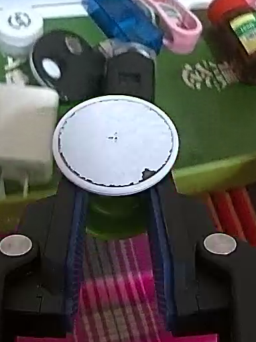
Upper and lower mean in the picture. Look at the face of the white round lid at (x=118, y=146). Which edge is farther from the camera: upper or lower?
The upper edge.
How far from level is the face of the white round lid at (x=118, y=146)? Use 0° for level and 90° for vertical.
9°.
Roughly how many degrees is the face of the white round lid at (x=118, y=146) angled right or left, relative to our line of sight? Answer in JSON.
{"direction": "right", "degrees": 1}
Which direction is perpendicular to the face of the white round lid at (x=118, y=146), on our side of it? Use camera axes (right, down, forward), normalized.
x=0.04, y=-0.52, z=-0.86
